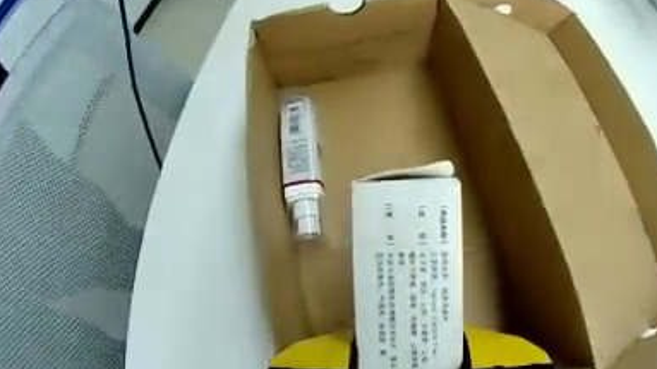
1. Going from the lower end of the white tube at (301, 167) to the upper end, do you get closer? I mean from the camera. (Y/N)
N
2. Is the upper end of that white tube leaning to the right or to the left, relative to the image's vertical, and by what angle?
To the left by 3°.
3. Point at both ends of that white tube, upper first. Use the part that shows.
(298, 96) and (306, 239)
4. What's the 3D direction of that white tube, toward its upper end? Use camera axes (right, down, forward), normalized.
[-0.09, -0.92, 0.38]
